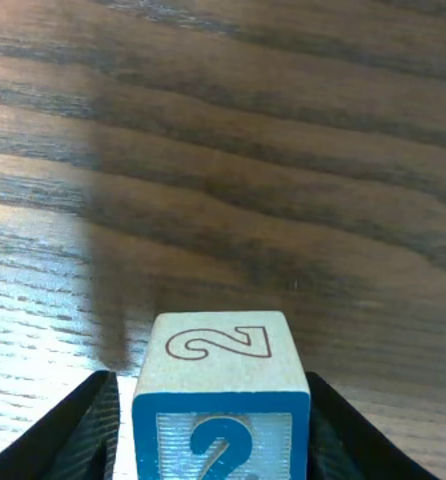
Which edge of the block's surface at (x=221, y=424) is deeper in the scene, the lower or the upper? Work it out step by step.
Normal (right, down, forward): x=0.00, y=0.16, z=-0.99
Result: lower
